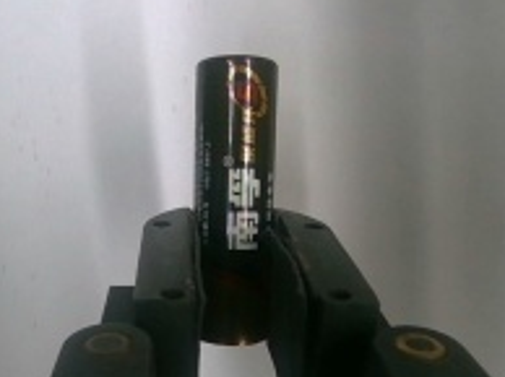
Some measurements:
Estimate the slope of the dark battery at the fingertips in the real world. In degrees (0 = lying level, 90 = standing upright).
3°
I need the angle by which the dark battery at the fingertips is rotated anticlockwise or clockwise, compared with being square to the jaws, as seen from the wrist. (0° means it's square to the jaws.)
0°
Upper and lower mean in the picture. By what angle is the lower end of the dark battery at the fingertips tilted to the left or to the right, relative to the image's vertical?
2° left
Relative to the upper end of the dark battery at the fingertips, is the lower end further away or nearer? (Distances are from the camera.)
further away
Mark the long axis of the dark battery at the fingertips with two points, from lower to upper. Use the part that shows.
(x=232, y=344) and (x=242, y=55)
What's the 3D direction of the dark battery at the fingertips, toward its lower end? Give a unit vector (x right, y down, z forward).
(-0.04, 0.98, 0.18)
